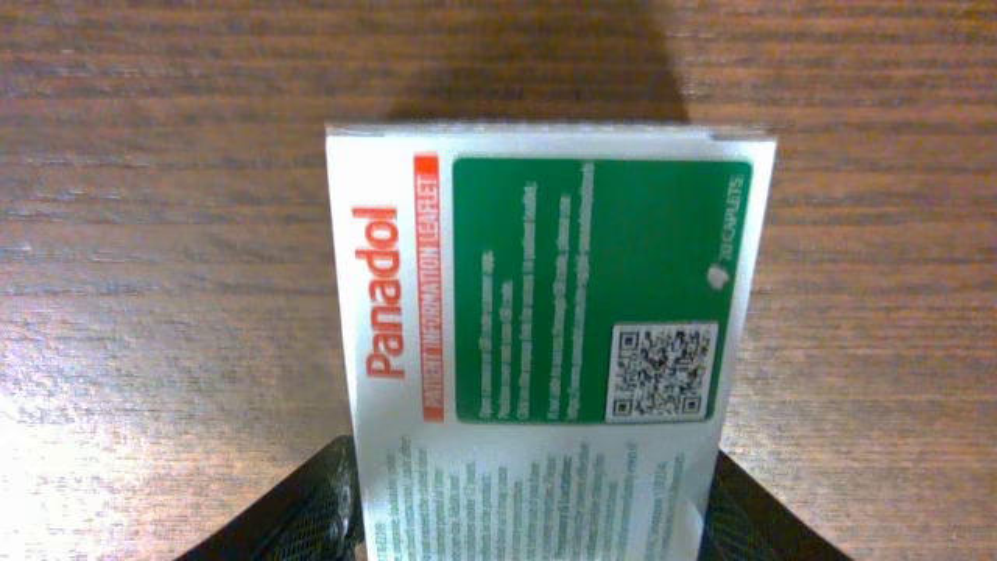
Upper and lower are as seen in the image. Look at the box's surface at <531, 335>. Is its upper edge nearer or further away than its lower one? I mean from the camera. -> Nearer.
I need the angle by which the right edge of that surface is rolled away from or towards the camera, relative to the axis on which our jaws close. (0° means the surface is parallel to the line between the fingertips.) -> 0°.
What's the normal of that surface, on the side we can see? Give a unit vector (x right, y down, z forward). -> x=0.00, y=0.35, z=-0.94
